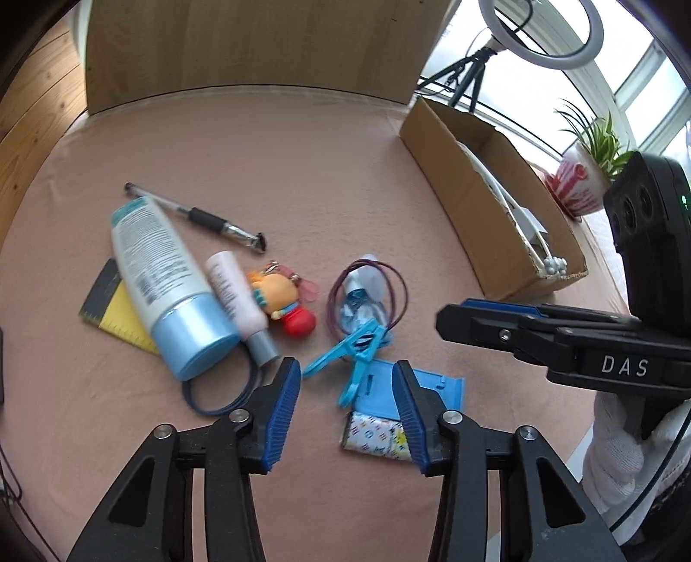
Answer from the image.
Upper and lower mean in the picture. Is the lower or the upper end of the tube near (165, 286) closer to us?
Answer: lower
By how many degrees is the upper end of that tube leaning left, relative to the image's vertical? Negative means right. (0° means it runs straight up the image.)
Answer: 26
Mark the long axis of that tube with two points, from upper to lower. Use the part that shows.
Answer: (131, 201) and (210, 366)
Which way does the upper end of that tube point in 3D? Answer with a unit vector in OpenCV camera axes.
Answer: x=-0.66, y=-0.72, z=0.23
